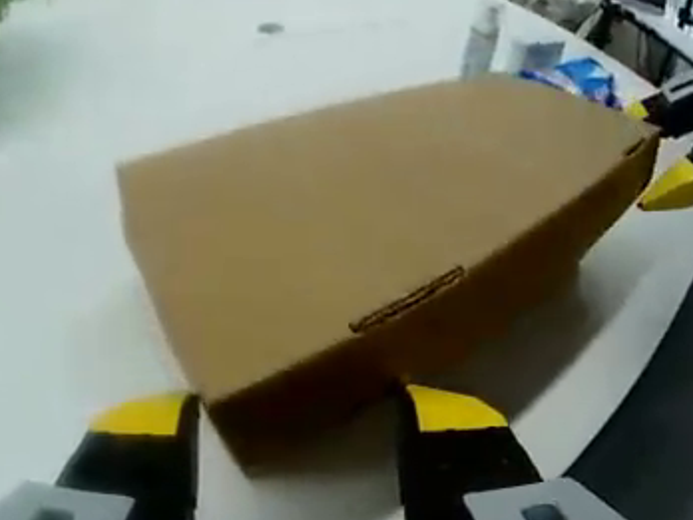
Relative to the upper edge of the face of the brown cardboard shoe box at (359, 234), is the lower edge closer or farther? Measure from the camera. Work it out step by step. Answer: Normal (right, down, forward): [0.00, -0.76, -0.65]
Result: closer
